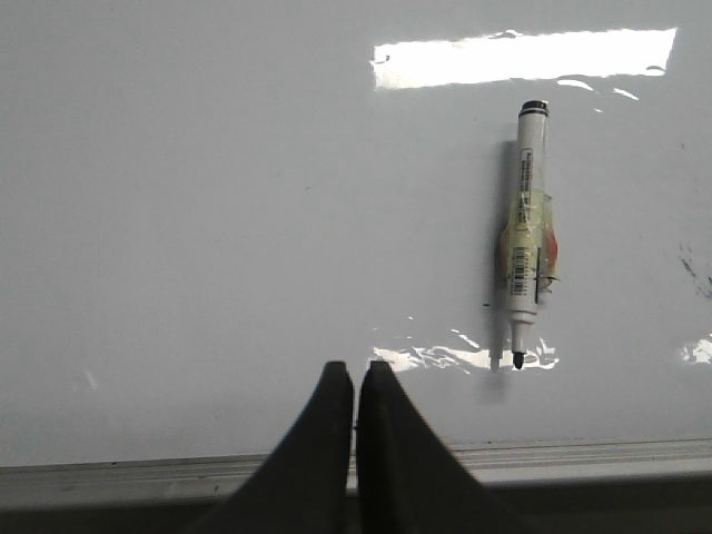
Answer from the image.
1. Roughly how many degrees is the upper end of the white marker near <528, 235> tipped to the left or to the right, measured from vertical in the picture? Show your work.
Ends: upper <536, 101>; lower <521, 368>
Result: 3 degrees right
